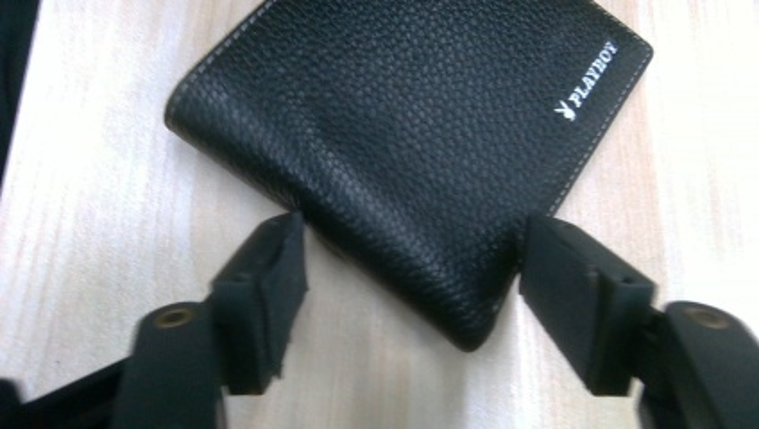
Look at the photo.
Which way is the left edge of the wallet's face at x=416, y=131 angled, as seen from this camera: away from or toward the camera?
toward

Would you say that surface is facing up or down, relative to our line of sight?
up

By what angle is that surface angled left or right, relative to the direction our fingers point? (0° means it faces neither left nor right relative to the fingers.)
11° right

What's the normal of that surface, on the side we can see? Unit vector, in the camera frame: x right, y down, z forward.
x=0.17, y=-0.16, z=-0.97

